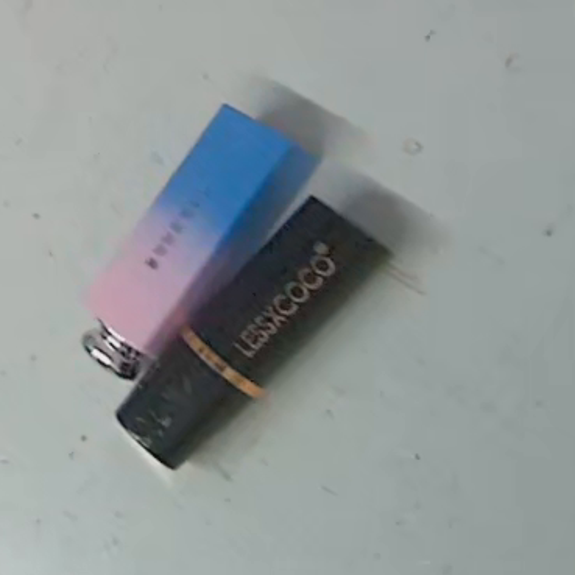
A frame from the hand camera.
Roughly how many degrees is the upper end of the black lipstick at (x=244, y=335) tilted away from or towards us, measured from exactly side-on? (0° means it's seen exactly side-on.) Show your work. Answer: Ends: upper (x=354, y=220); lower (x=140, y=446)
Axis, lower to upper (right, down, forward): [0.64, -0.77, -0.05]
Result: towards by 6 degrees
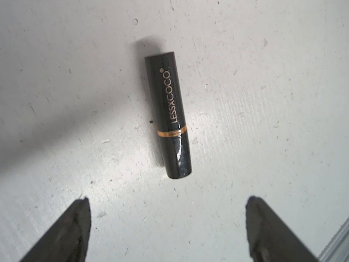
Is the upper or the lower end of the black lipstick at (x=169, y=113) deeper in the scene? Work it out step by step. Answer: Ends: lower (x=179, y=178); upper (x=160, y=53)
Axis, upper to lower (right, down, forward): [0.14, 0.93, 0.35]
Result: lower
